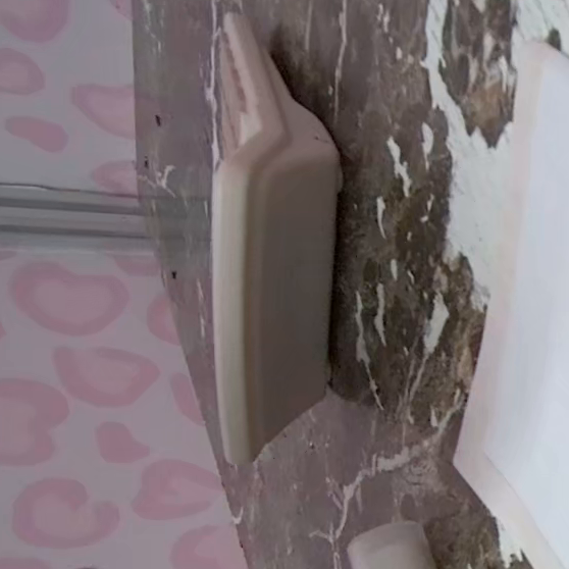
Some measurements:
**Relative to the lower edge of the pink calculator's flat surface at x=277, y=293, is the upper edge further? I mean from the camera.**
No

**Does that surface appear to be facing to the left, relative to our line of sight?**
No

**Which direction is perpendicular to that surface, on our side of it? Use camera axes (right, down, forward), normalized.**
x=0.81, y=0.34, z=-0.48

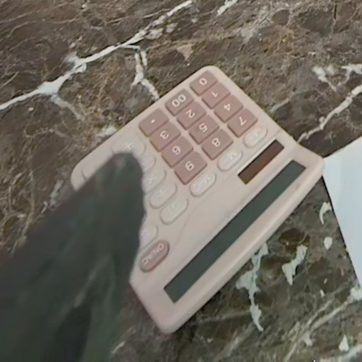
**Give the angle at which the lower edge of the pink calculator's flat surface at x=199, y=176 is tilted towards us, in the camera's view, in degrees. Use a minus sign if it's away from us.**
34

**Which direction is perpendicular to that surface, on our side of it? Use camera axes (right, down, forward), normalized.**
x=-0.26, y=-0.55, z=-0.80

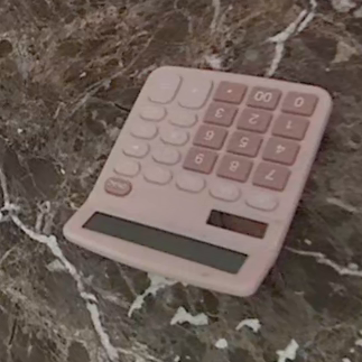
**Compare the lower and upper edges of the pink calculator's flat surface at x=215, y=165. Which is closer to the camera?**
The lower edge

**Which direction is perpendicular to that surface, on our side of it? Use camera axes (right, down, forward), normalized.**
x=-0.21, y=-0.55, z=-0.81

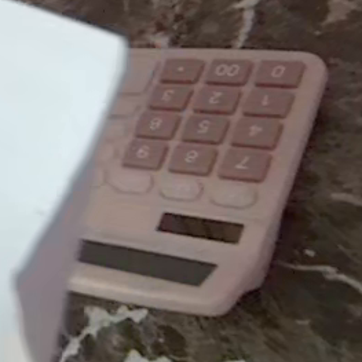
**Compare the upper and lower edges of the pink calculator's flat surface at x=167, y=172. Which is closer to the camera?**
The lower edge

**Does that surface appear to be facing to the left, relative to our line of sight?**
Yes

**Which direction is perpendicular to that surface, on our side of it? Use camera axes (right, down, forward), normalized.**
x=-0.26, y=-0.62, z=-0.74

